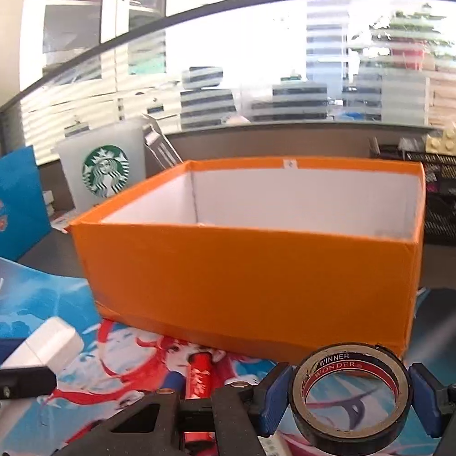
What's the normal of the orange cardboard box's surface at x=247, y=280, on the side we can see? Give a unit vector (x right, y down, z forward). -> x=-0.49, y=0.38, z=-0.78
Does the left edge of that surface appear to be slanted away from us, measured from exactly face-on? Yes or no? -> Yes.
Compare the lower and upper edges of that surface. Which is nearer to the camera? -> The upper edge.
